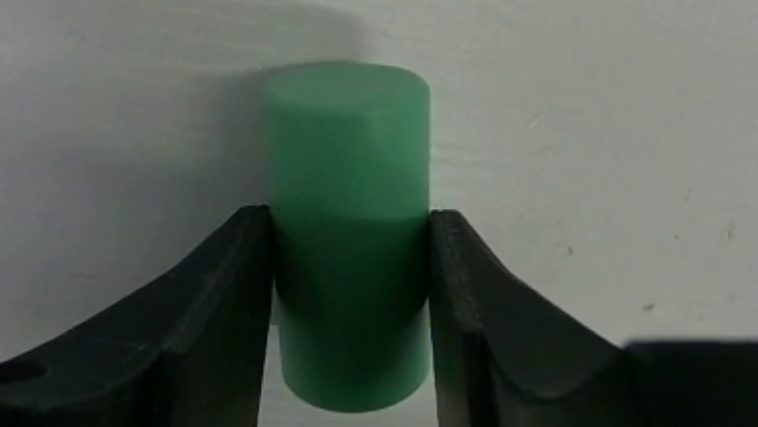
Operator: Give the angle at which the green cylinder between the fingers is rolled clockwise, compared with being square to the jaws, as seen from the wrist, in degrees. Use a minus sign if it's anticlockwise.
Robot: -2
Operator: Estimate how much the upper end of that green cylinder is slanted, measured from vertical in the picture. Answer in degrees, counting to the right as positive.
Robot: -3
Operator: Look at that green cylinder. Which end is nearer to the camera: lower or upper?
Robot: upper
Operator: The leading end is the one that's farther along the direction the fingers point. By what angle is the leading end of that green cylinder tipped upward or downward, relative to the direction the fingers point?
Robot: 62° up
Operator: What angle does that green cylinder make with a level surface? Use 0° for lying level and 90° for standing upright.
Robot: 3°
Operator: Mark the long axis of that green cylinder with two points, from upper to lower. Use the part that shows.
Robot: (340, 63) and (355, 411)
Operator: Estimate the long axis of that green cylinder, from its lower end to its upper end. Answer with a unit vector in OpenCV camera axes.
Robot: [-0.03, -0.90, -0.44]
